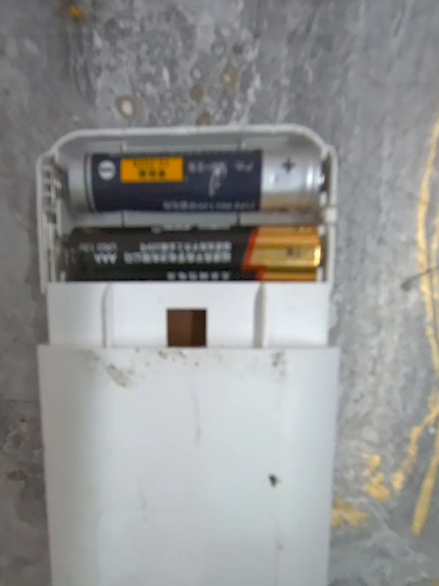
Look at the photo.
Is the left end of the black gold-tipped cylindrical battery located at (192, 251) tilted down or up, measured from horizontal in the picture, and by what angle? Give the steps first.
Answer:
Ends: left (63, 254); right (322, 247)
Result: Down by 2°.
